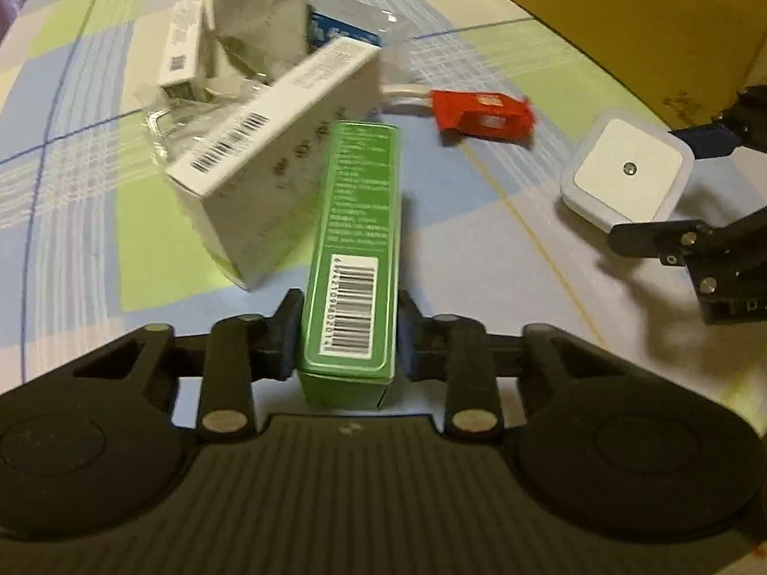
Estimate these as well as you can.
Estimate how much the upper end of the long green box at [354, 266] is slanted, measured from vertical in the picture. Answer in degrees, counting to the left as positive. -5
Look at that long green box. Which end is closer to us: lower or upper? The lower end
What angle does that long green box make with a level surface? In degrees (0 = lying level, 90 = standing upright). 1 degree
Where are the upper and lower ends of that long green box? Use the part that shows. [368, 121] and [340, 410]
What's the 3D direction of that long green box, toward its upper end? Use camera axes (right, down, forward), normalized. (0.05, -0.90, 0.44)
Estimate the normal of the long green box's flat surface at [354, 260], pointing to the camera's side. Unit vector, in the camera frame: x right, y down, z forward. (0.08, -0.44, -0.90)
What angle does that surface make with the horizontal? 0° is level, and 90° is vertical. 2 degrees
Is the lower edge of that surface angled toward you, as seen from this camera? Yes
